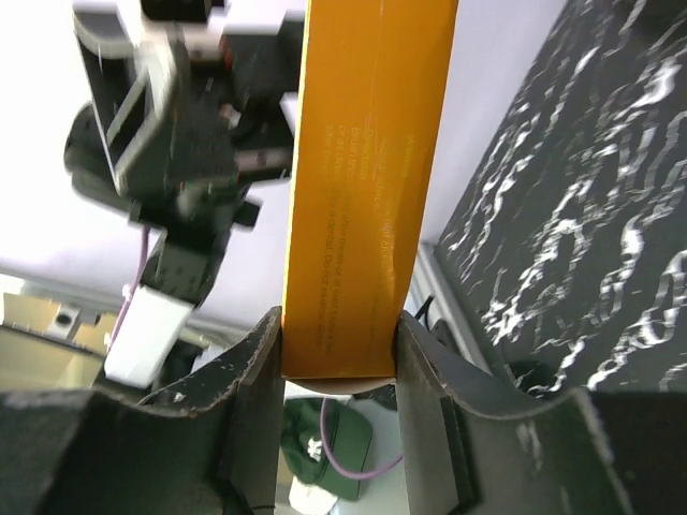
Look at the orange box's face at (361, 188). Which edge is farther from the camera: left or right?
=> the right edge
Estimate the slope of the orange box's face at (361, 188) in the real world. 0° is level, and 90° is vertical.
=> 88 degrees
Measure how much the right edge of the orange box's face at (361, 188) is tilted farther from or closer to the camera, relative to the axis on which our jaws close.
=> farther from the camera by 7 degrees
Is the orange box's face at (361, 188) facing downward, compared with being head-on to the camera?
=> yes
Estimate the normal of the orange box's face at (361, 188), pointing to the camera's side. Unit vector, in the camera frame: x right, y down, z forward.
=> x=0.10, y=0.30, z=-0.95
